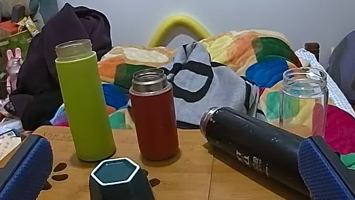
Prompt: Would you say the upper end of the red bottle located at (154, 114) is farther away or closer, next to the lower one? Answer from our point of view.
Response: closer

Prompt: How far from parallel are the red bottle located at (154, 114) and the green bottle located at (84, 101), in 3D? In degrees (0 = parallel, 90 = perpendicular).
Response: 2°

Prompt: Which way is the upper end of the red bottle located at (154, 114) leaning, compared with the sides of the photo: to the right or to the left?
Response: left

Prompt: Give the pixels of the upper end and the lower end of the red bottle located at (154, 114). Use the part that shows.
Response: (146, 69) and (161, 160)

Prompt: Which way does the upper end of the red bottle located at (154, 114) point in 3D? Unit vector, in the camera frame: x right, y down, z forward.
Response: (-0.12, -0.93, -0.34)

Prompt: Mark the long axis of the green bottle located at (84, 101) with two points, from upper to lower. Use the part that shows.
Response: (73, 40) and (97, 161)

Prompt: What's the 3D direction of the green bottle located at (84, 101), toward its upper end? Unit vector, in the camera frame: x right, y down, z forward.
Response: (-0.09, -0.93, -0.36)

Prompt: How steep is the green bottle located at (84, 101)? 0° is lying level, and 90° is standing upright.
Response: 87°

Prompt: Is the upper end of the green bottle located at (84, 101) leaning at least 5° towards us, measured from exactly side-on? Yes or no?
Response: yes

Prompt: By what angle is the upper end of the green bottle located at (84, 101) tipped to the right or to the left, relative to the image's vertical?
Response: 11° left

